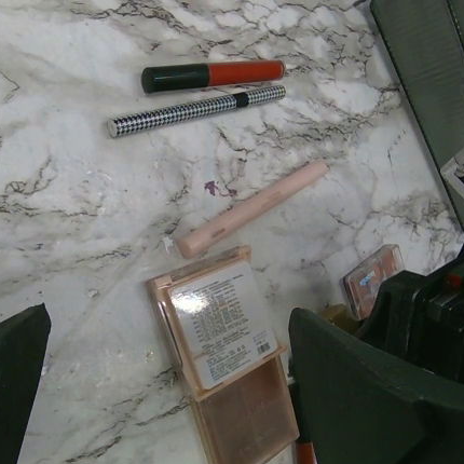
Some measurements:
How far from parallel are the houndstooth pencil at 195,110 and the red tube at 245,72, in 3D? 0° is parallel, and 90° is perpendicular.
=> 4°.
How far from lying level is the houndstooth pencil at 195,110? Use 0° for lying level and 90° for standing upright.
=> 1°.
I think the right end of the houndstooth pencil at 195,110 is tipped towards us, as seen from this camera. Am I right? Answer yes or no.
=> No.
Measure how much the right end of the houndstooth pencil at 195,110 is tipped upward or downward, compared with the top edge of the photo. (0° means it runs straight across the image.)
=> 12° upward.
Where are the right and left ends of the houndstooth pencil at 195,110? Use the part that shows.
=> 285,91 and 108,129
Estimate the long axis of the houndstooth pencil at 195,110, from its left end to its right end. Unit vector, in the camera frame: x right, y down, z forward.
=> x=0.74, y=-0.31, z=0.60
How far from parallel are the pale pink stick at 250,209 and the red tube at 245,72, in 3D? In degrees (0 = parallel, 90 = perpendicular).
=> 10°.
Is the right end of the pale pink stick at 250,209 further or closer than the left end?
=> Further.
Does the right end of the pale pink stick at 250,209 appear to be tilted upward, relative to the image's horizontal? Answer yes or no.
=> Yes.
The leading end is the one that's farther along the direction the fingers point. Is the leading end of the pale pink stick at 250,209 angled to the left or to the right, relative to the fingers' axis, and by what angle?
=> 47° to the right.
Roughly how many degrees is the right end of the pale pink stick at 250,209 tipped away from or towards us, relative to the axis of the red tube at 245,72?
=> 2° towards us.
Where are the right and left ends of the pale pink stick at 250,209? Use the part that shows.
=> 325,163 and 180,251
